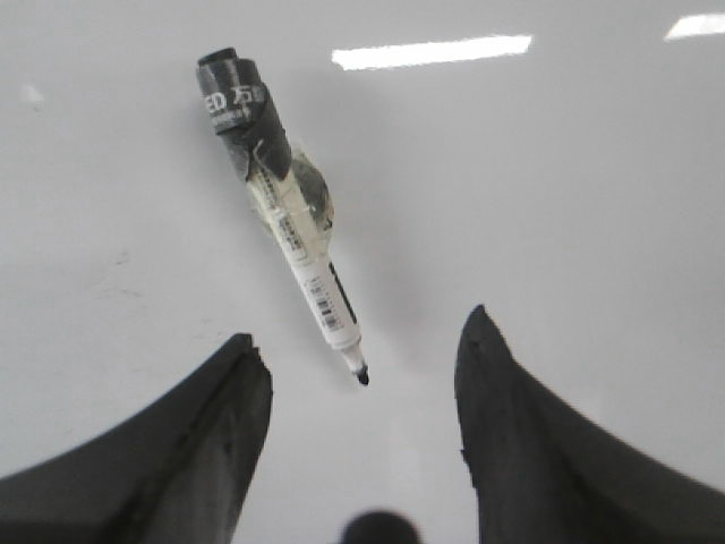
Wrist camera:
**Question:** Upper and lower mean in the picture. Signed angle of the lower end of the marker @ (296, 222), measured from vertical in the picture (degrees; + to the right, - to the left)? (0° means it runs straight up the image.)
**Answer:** 24

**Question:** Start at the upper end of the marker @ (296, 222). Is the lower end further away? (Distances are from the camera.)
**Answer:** Yes.

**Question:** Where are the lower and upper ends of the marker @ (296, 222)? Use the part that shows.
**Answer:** (367, 384) and (220, 50)

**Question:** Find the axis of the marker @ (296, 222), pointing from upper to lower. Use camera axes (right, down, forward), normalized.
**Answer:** [0.32, 0.82, 0.47]

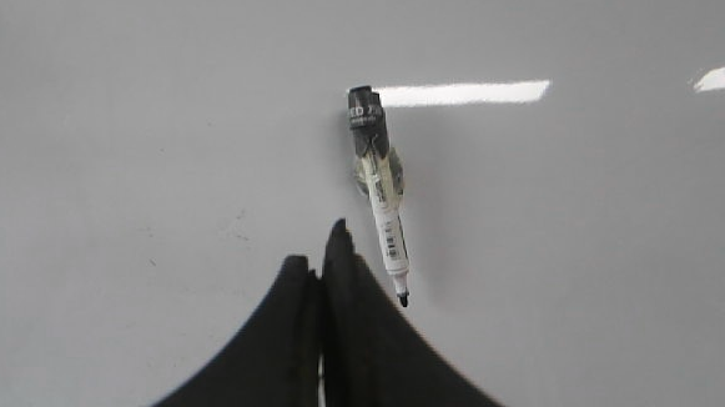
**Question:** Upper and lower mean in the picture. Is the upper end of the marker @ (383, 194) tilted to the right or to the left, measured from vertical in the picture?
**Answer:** Left.

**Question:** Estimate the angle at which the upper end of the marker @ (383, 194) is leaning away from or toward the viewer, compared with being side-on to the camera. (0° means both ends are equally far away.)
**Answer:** Toward by 24 degrees.

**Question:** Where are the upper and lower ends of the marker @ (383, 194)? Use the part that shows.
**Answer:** (360, 86) and (406, 306)

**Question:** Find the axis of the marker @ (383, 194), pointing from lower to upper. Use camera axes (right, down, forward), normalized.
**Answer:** [-0.19, -0.89, -0.40]

